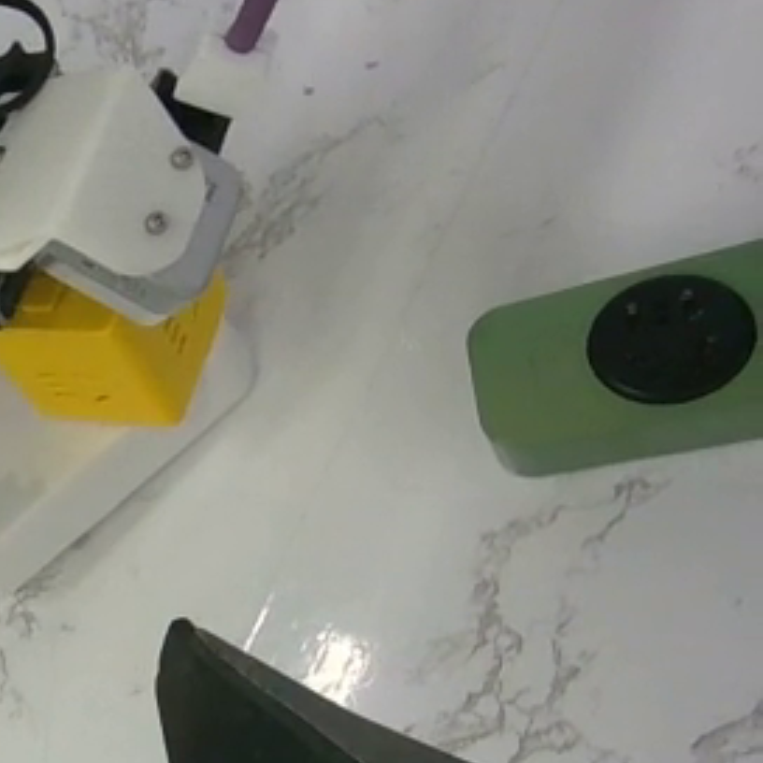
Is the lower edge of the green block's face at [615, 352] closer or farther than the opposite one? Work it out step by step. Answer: Normal (right, down, forward): x=-0.30, y=-0.32, z=-0.90
Result: closer
